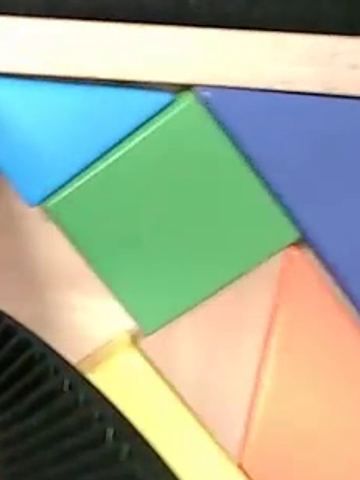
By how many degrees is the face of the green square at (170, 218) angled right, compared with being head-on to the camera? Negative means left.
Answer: 6
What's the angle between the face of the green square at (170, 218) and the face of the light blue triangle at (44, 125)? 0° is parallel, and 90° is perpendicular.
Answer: 2°
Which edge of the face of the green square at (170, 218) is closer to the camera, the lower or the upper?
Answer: the upper edge
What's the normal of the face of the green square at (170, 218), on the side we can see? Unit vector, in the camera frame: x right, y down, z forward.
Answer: [0.12, 0.26, -0.96]
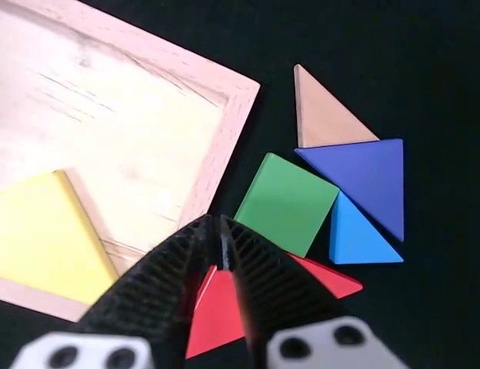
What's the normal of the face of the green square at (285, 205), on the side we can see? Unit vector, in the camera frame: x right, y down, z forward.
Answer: [0.12, 0.13, -0.98]
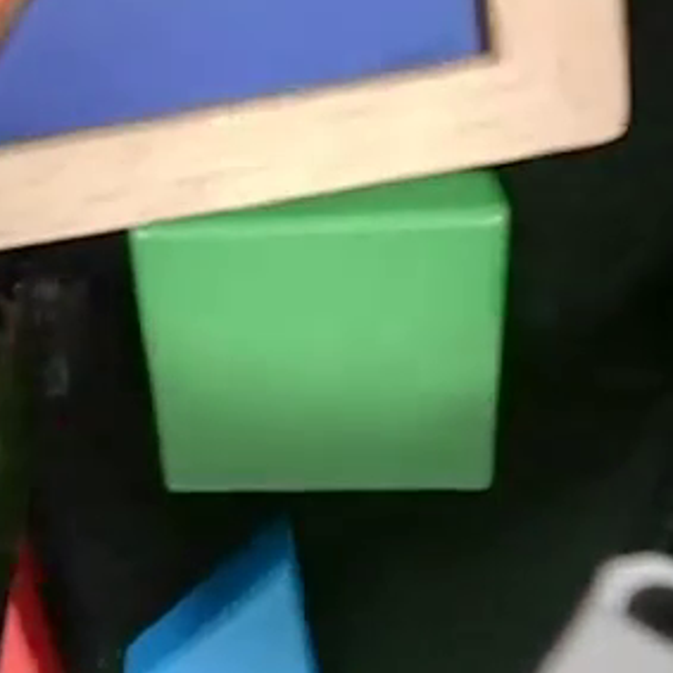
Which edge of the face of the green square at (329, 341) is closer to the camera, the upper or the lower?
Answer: the upper edge
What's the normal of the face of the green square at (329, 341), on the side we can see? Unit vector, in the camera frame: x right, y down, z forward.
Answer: [0.06, 0.62, -0.78]
